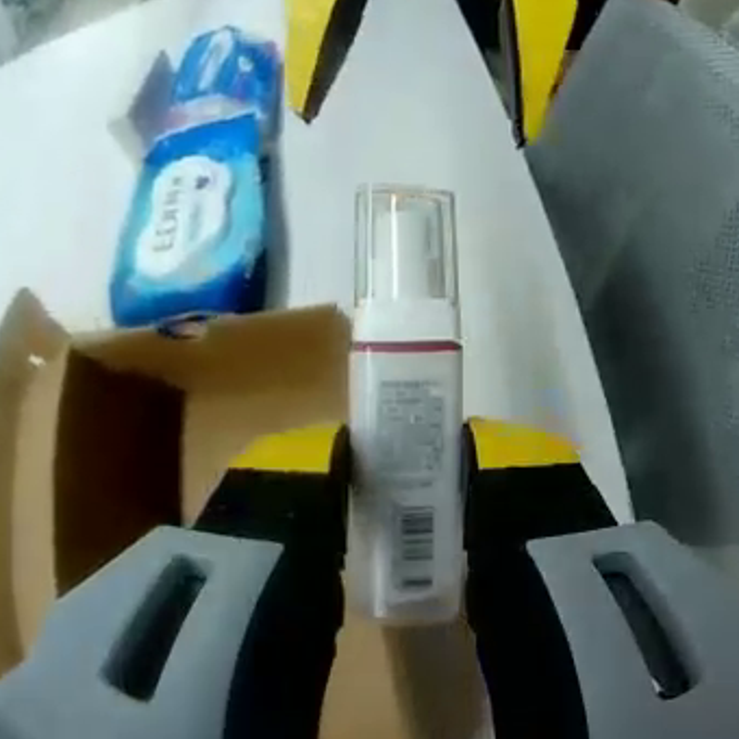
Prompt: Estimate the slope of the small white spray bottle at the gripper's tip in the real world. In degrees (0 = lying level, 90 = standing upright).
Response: 15°

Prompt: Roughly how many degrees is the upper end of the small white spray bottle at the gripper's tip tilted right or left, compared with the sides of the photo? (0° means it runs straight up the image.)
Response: 0°

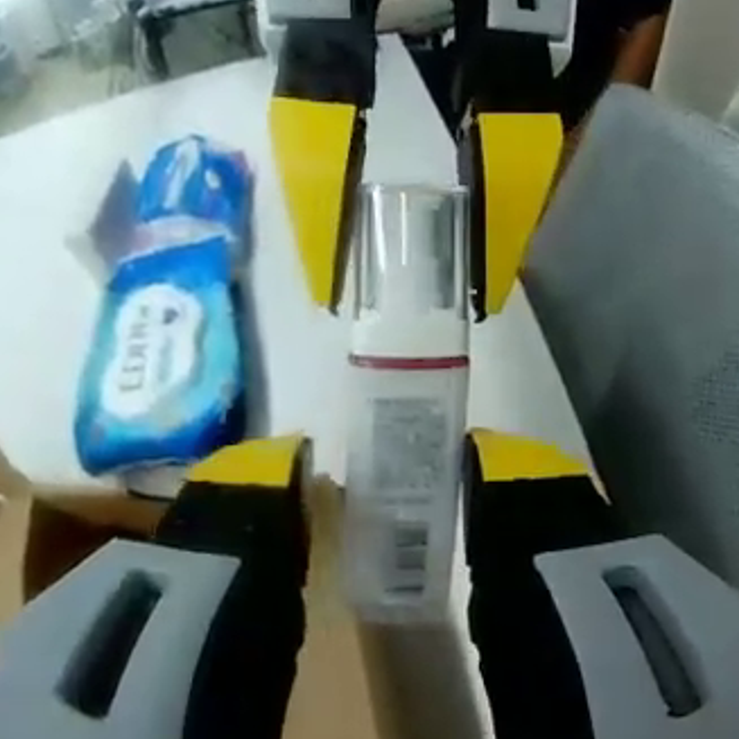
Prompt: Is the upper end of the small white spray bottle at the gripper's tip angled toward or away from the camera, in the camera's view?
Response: toward the camera

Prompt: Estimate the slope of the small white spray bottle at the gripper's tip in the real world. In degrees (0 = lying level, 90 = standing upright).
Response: 41°

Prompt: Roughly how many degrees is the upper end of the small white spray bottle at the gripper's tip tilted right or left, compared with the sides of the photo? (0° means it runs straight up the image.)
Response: 3° right

